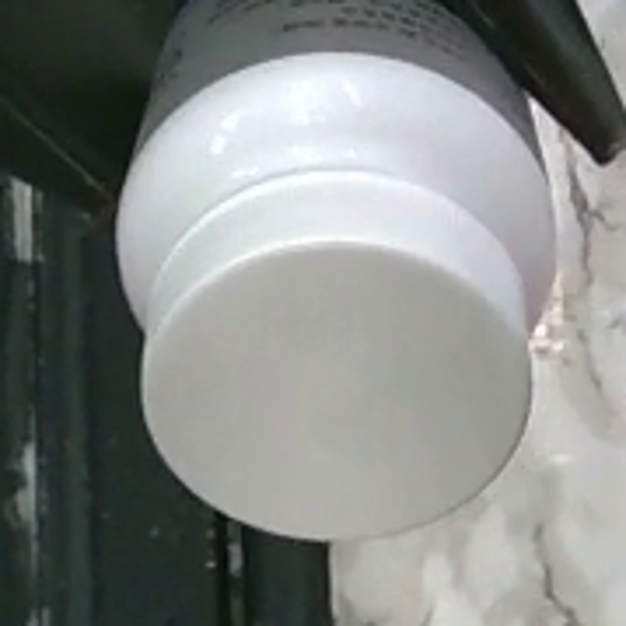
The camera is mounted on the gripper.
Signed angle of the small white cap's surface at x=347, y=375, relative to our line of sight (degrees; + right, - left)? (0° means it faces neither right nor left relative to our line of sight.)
-3
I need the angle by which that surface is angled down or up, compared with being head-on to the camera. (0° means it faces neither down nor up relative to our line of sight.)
Down by 34°.
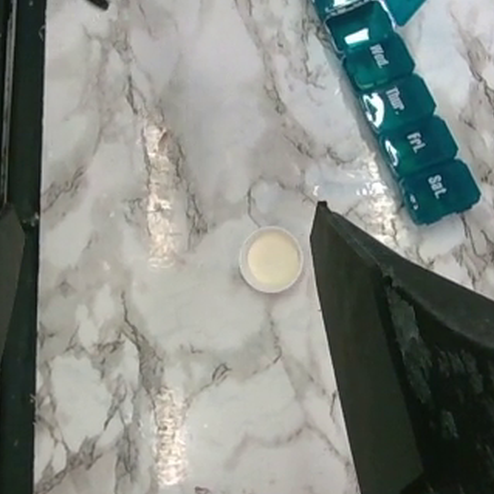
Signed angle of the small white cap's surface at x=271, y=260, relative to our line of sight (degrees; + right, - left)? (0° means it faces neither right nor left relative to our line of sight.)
-5
